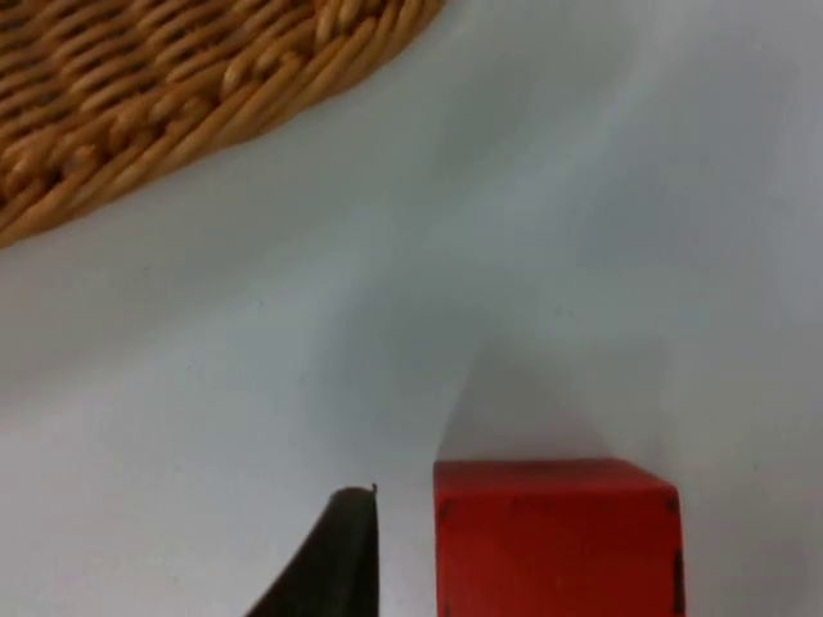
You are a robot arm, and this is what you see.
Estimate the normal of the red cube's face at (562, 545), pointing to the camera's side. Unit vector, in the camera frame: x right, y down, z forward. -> (-0.02, -0.15, -0.99)
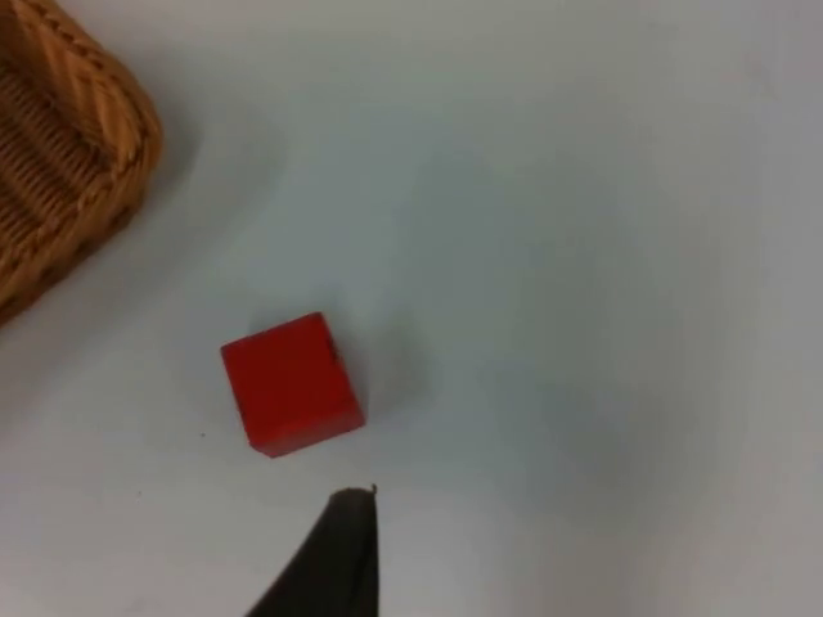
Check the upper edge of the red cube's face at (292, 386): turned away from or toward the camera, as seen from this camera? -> Away.
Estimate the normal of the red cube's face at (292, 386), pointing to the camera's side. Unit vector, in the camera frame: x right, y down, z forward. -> (-0.04, -0.34, -0.94)
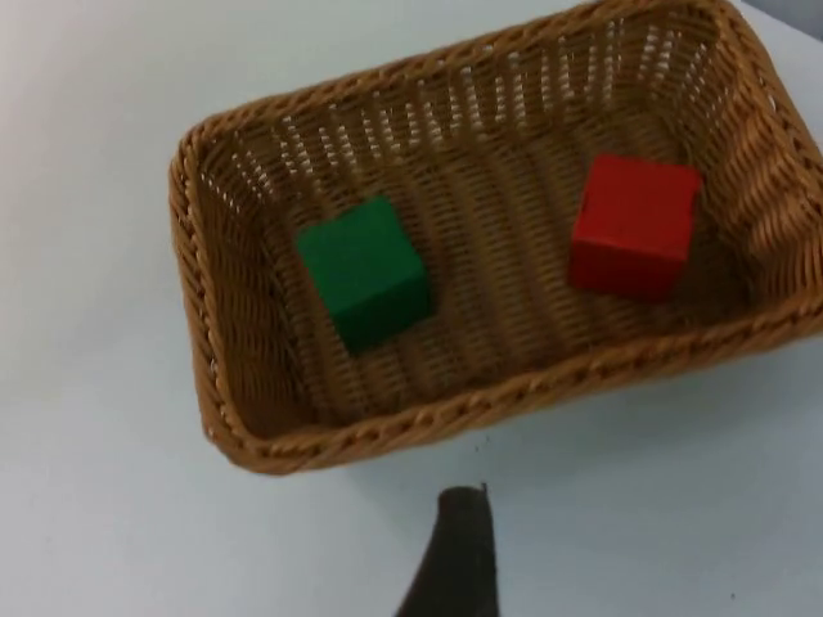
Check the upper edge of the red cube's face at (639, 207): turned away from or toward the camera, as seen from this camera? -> Away.
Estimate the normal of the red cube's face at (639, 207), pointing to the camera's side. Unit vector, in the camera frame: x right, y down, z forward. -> (-0.13, -0.40, -0.91)
